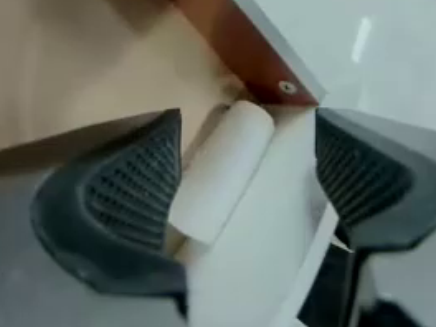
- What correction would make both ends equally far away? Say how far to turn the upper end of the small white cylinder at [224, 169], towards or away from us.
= turn it towards us by 5 degrees
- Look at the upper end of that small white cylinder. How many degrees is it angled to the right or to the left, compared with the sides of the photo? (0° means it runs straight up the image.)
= to the right by 33 degrees
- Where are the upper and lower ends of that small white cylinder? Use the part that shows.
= [261, 108] and [181, 232]
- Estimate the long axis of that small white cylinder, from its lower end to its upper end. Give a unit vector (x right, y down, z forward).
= x=0.54, y=-0.83, z=0.08
